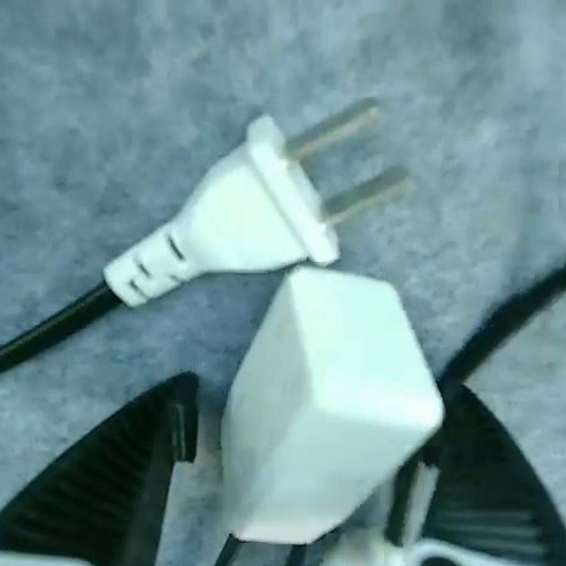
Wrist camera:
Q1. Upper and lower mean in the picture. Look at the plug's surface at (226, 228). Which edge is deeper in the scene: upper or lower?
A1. Lower

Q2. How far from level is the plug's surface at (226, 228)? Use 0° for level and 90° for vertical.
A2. 5°

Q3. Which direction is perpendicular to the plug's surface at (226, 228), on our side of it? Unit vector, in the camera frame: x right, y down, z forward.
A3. x=0.00, y=0.62, z=-0.78

